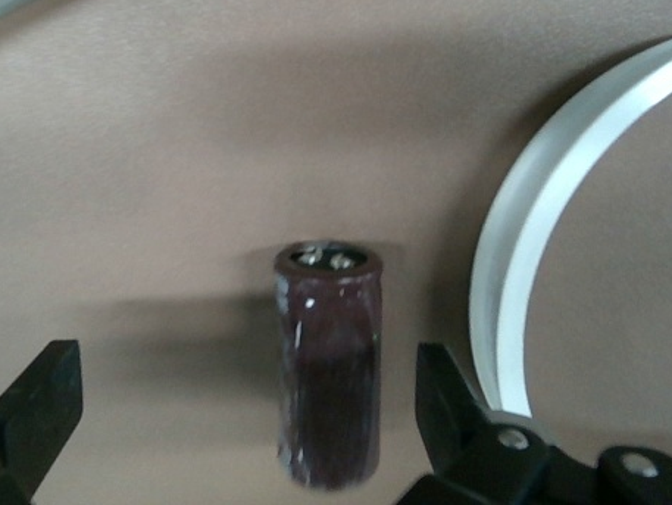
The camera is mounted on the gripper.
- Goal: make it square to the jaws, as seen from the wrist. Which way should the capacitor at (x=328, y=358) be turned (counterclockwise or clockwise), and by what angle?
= 0°
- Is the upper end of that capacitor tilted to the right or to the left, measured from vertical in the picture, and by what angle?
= 1° left
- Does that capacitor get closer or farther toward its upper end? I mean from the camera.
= closer
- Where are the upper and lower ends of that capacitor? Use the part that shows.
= (x=326, y=242) and (x=331, y=490)
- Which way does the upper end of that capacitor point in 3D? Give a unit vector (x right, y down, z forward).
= [-0.01, -0.97, -0.24]
